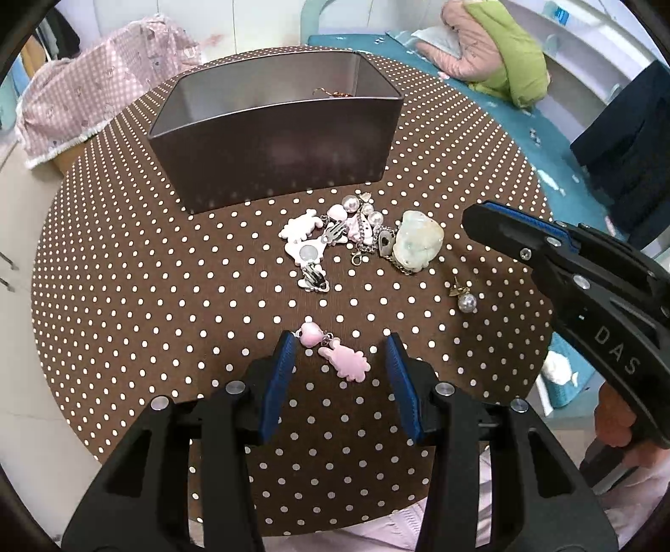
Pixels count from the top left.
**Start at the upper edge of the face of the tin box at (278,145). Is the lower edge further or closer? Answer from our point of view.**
Further.

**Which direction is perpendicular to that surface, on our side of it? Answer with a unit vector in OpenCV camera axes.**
x=0.24, y=0.89, z=-0.38

